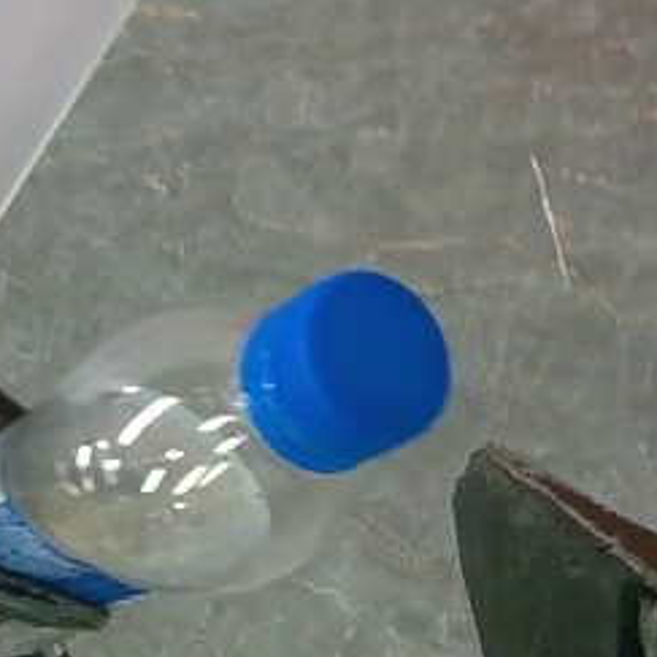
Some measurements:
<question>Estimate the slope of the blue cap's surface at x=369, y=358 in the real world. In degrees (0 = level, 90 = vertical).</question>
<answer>62°</answer>
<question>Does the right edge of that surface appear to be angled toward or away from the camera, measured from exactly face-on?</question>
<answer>away</answer>
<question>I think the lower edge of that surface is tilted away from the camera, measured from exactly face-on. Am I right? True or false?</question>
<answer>false</answer>
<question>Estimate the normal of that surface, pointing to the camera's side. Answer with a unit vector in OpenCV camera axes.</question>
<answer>x=0.48, y=-0.32, z=-0.82</answer>
